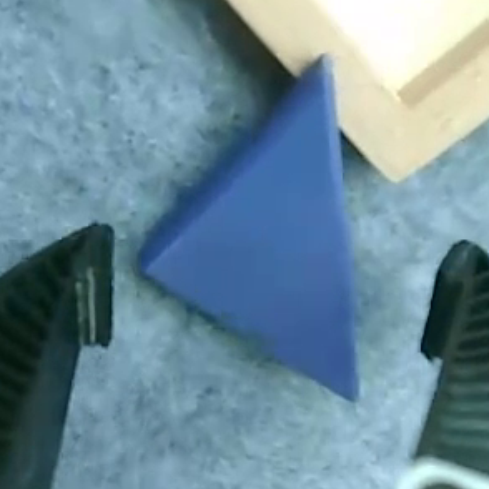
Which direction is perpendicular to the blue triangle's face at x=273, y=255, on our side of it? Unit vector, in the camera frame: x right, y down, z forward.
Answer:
(-0.04, 0.58, -0.81)
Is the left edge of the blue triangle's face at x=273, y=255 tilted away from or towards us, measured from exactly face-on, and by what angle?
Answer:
0°
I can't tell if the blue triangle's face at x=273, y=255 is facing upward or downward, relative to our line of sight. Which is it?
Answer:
down
